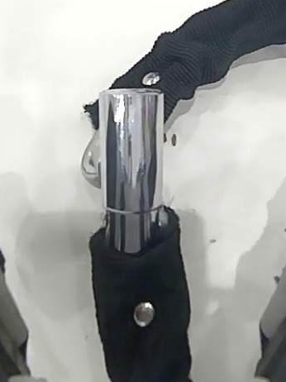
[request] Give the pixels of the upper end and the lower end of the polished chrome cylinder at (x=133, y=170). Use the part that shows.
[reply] (x=133, y=89) and (x=132, y=252)
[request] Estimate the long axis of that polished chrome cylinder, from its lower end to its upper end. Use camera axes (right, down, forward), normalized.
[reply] (0.01, -0.99, -0.16)
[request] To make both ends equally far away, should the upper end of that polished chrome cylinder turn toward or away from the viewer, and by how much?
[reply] Turn it away from the viewer by 7 deg
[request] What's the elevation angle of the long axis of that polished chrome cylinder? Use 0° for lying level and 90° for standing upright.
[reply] 18 deg
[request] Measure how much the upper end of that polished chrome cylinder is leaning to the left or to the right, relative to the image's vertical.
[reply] Right by 1 deg
